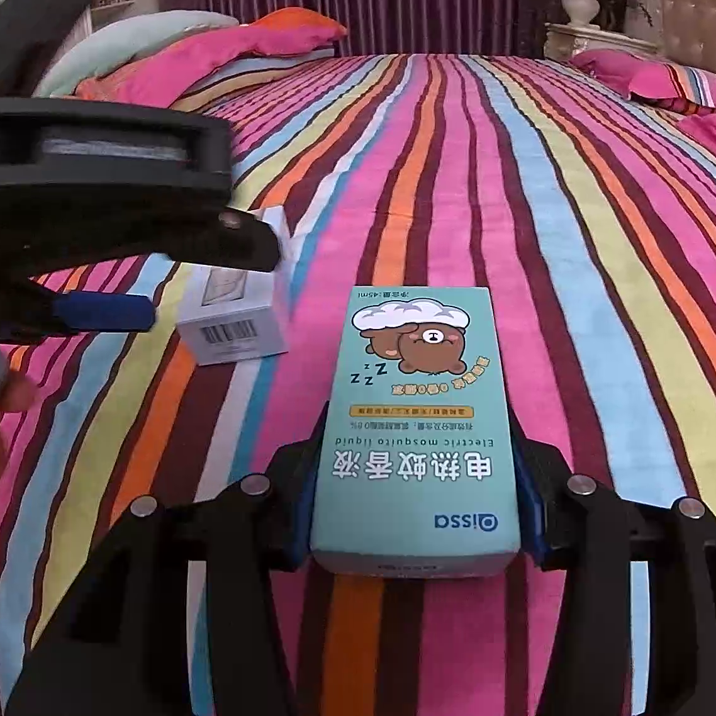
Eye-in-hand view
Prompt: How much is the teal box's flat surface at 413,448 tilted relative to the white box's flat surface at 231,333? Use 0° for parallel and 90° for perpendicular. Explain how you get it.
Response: Normal (right, down, forward): [-0.07, -0.62, -0.78]
Other normal: [0.11, 0.75, -0.66]
Result: 87°

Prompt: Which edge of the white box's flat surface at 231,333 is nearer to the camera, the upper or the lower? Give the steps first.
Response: Normal (right, down, forward): [0.11, 0.75, -0.66]
Result: upper

